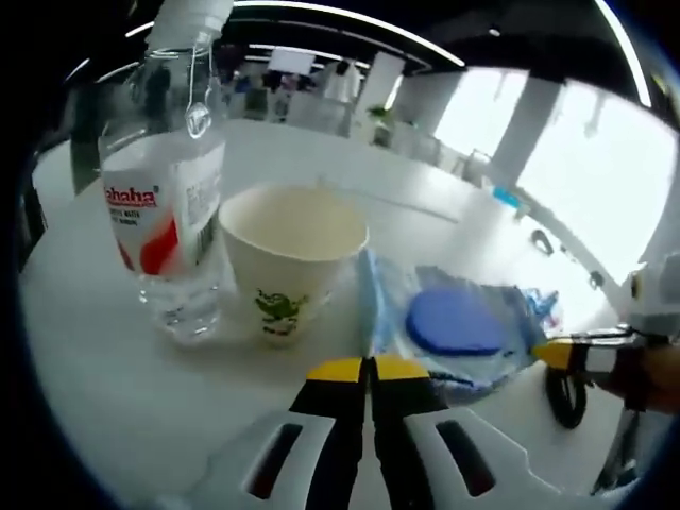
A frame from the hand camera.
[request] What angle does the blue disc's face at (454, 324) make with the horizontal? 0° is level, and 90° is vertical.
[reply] 5°
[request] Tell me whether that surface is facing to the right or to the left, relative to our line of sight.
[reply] right
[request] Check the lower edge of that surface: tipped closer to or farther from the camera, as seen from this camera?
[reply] closer
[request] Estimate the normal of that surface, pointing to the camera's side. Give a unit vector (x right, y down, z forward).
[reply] [0.22, -0.80, -0.56]
